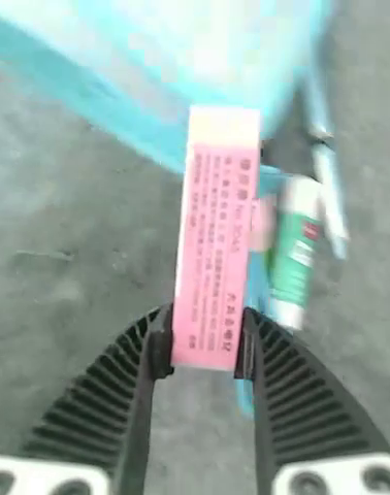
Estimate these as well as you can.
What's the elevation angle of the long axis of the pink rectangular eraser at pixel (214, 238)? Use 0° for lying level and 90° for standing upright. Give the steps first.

Ends: lower (202, 368); upper (226, 107)
Axis, upper to lower (right, down, forward): (-0.08, 0.99, 0.13)
Up: (0.06, -0.23, -0.97)
Result: 21 deg.

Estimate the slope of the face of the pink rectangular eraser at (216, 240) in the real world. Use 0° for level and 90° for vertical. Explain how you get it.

Normal (right, down, forward): (-0.08, 0.12, -0.99)
Up: (0.06, -0.23, -0.97)
Result: 22 deg.

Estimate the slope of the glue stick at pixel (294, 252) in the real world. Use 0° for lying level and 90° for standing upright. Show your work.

Ends: lower (285, 328); upper (304, 176)
Axis, upper to lower (right, down, forward): (-0.16, 0.98, -0.16)
Up: (0.06, -0.23, -0.97)
Result: 5 deg.

